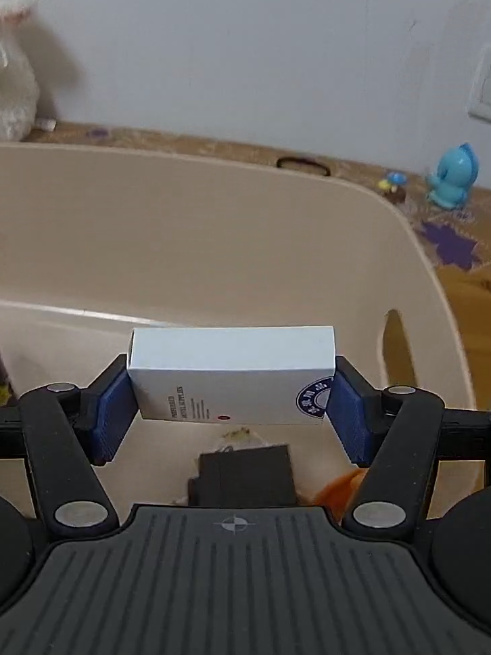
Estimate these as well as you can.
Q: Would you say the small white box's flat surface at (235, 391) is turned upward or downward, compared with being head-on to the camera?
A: downward
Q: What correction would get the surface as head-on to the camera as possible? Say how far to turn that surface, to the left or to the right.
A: turn it 1° to the right
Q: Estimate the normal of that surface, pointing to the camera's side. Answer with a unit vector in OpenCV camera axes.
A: x=0.01, y=0.63, z=-0.78
